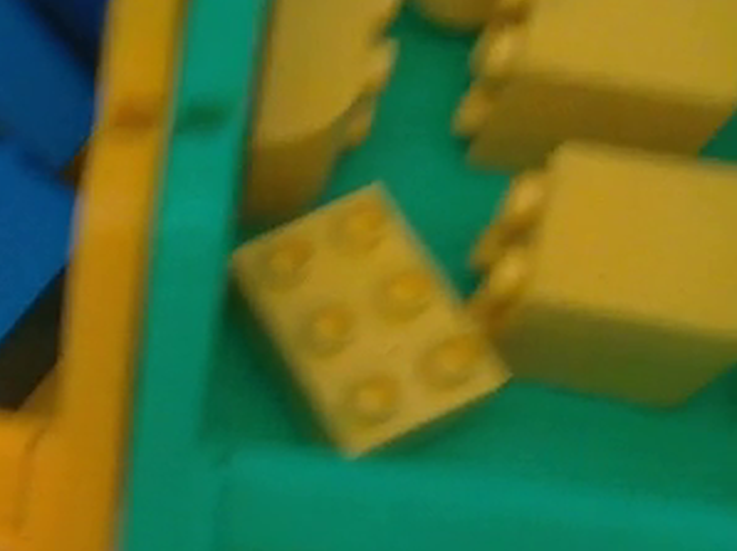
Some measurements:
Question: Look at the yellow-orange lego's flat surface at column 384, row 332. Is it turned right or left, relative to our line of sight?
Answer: right

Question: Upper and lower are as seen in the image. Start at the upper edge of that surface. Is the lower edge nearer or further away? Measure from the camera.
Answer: nearer

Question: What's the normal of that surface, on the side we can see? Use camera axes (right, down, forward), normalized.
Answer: [0.20, -0.46, -0.87]

